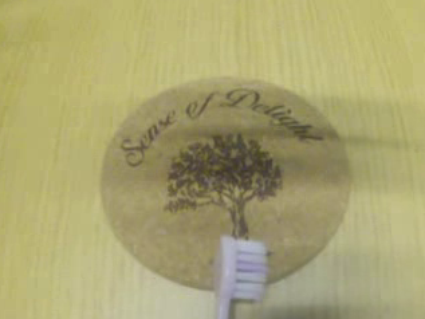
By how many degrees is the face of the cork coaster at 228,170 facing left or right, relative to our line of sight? Left by 4 degrees.
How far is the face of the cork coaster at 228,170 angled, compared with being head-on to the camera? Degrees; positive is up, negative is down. 26
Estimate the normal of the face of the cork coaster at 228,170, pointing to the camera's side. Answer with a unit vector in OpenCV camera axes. x=-0.09, y=-0.46, z=-0.88
